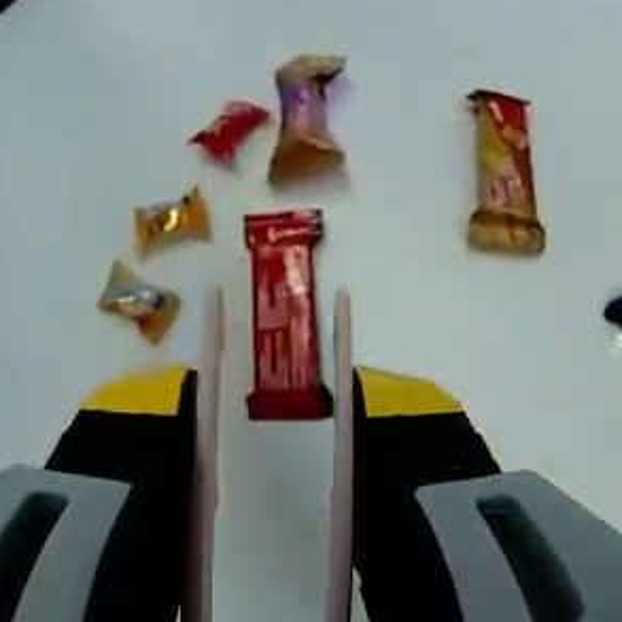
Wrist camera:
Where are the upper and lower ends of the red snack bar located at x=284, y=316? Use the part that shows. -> x=278, y=211 and x=289, y=420
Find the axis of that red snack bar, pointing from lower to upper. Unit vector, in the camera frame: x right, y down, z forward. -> x=-0.07, y=-0.97, z=0.23
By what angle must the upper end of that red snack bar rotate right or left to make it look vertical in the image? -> Turn it right by 3°.
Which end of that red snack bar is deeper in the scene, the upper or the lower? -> Upper.
